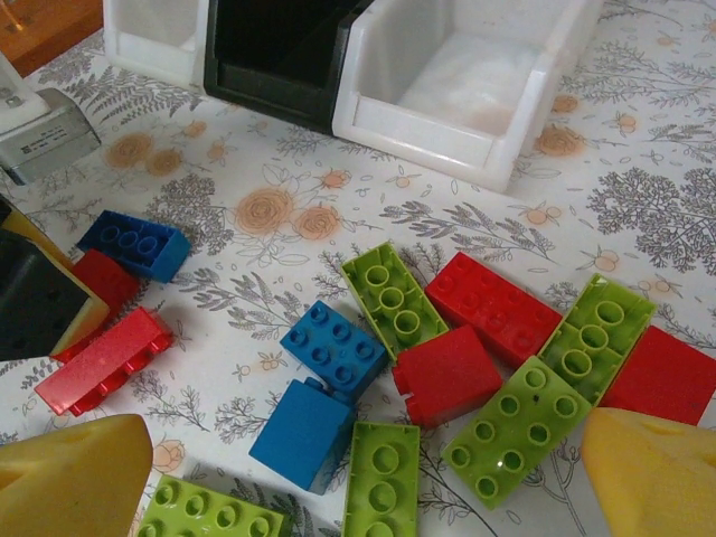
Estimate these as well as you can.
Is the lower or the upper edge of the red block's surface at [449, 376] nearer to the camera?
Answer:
the lower edge
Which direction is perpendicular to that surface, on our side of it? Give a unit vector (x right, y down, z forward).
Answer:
(-0.13, -0.50, -0.86)
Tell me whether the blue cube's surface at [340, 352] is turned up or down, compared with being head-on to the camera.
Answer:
up
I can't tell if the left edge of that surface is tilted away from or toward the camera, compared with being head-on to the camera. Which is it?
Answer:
away from the camera
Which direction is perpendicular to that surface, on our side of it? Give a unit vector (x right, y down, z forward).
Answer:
(-0.15, -0.51, -0.85)
